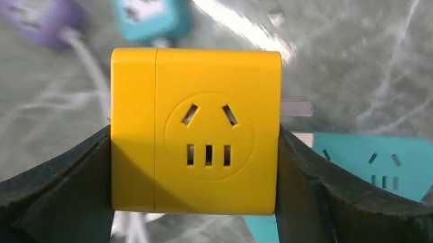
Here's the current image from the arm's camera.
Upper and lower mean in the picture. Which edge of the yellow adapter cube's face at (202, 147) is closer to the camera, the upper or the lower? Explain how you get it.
Normal (right, down, forward): x=0.02, y=0.11, z=-0.99
Result: the upper edge
